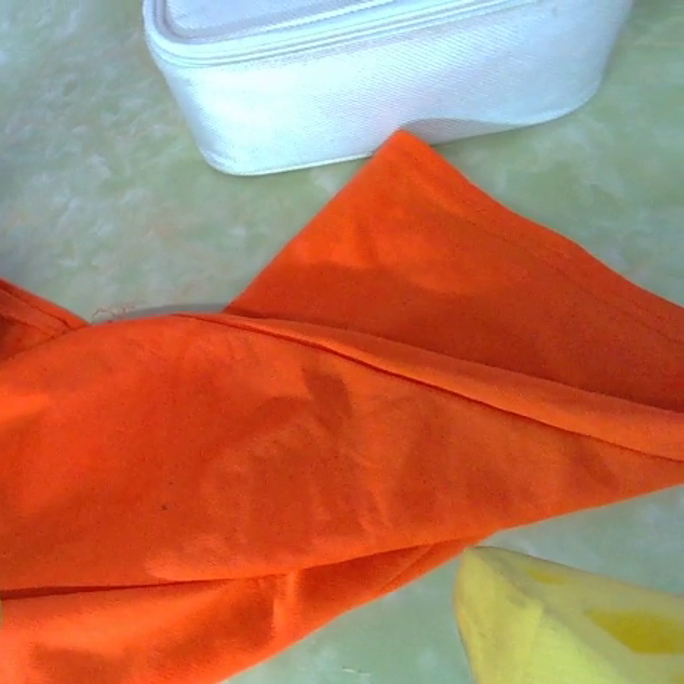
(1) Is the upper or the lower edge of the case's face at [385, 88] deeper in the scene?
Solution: The lower edge.
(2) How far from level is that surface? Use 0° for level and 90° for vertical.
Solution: 90°.
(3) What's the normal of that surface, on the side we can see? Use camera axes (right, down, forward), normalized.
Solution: [0.04, 0.92, -0.38]
